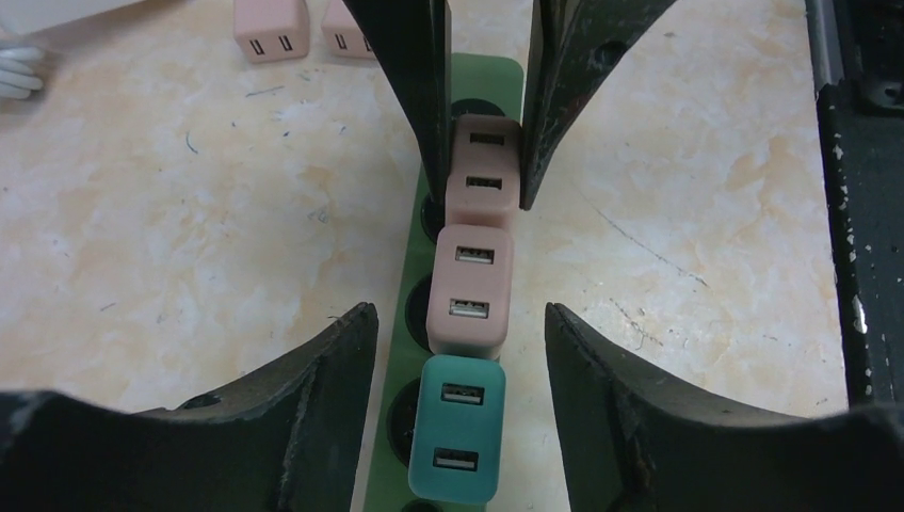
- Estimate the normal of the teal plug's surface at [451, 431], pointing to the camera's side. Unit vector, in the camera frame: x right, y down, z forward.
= [-0.03, -0.35, -0.94]
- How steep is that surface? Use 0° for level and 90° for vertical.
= 3°.
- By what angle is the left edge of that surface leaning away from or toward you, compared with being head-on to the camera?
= Away from me by 2°.
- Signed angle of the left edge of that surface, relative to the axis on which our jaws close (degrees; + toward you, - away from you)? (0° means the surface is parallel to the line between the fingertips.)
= -1
